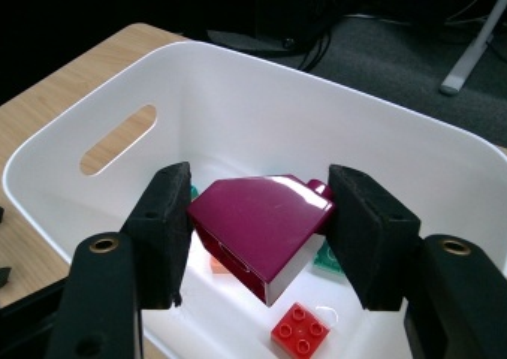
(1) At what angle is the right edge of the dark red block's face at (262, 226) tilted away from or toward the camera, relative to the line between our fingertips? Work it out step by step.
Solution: Normal (right, down, forward): x=-0.03, y=-0.59, z=-0.80
Line between the fingertips: x=1.00, y=0.01, z=0.07
Result: Toward the camera by 5 degrees.
